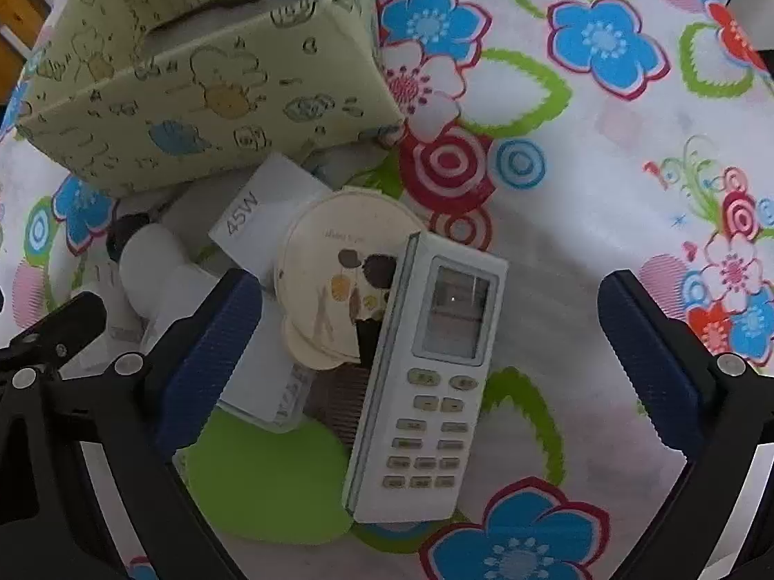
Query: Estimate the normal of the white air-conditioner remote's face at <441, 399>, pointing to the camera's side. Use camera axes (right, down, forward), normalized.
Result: [0.33, -0.02, -0.94]
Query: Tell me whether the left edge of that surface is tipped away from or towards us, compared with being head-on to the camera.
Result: Towards.
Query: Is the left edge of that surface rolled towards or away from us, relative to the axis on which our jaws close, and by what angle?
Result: 24° towards.
